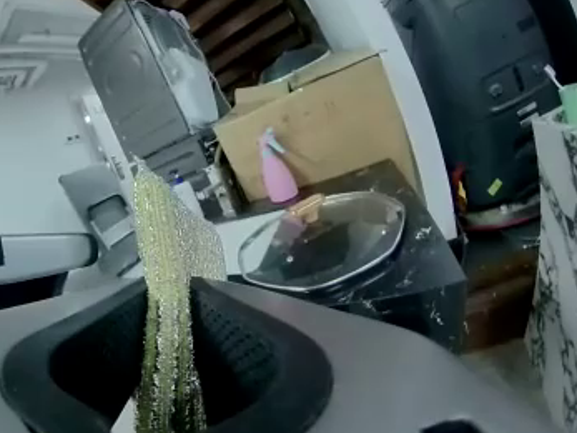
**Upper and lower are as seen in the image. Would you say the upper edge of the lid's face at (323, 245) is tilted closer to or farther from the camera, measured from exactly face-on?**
Farther

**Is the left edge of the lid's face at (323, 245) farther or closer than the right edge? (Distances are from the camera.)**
Farther

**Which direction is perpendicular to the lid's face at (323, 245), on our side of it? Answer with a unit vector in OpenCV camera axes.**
(-0.34, -0.87, -0.36)

